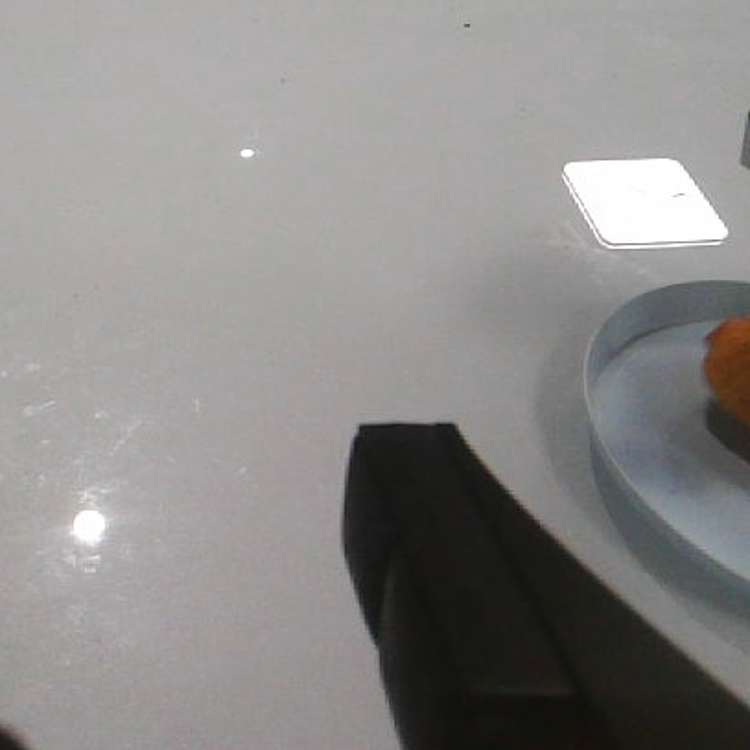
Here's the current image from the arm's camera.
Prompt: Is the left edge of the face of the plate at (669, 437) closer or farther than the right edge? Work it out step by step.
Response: Normal (right, down, forward): x=0.13, y=-0.64, z=-0.76
Result: Closer

